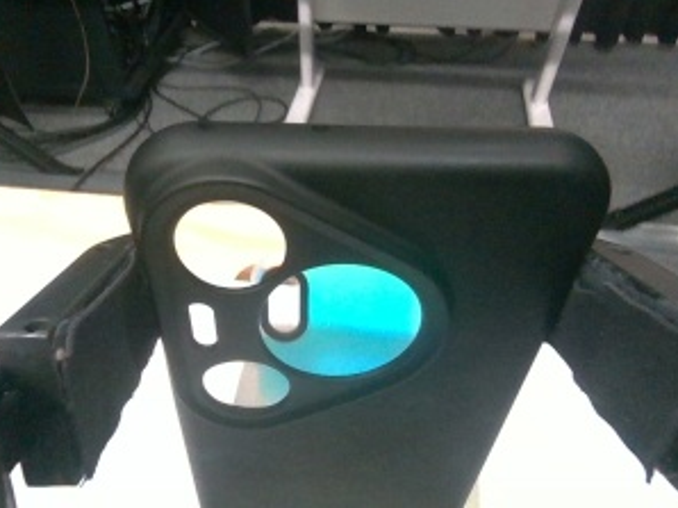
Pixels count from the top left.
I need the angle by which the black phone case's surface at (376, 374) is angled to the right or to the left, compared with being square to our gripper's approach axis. To the left by 1°
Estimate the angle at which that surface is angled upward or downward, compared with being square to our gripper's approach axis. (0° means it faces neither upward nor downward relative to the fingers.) Downward by 12°
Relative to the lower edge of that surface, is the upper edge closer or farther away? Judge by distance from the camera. Closer
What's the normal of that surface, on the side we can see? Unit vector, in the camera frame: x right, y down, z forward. [0.05, 0.54, -0.84]
